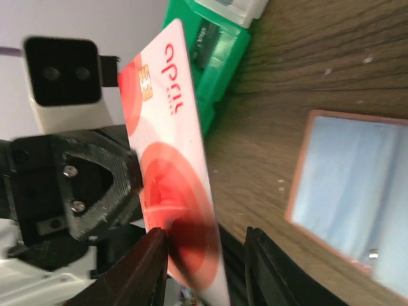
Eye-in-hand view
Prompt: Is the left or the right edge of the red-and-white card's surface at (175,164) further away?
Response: left

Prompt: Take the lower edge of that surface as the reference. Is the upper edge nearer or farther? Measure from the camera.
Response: nearer

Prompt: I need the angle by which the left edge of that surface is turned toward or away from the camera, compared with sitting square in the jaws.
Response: 51 deg away

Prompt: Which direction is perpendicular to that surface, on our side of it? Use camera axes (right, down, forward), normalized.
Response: [-0.78, 0.19, -0.60]

